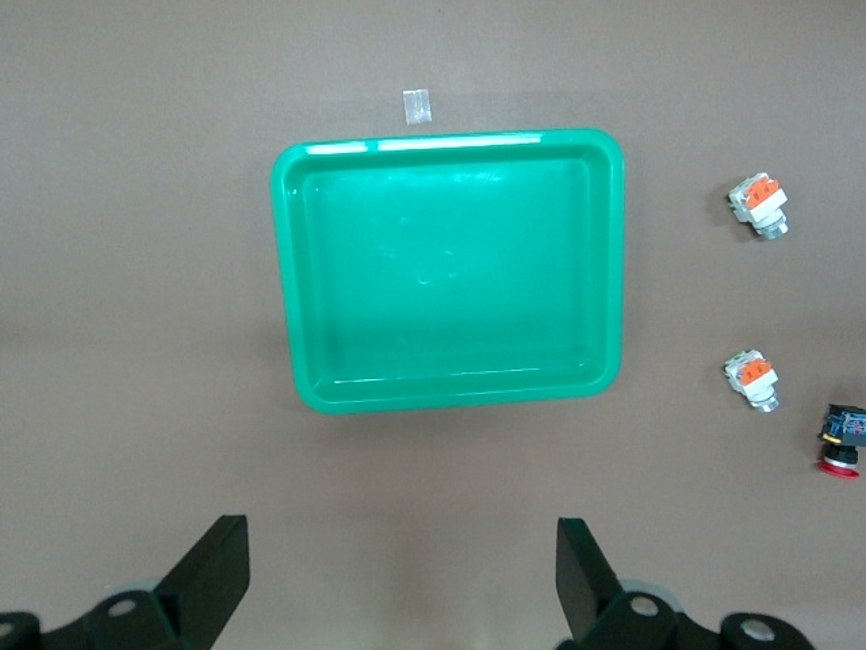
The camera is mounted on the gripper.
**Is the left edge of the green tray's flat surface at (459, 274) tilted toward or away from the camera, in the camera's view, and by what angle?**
5° toward the camera.

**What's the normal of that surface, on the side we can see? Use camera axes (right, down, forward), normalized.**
(0.04, 0.21, -0.98)

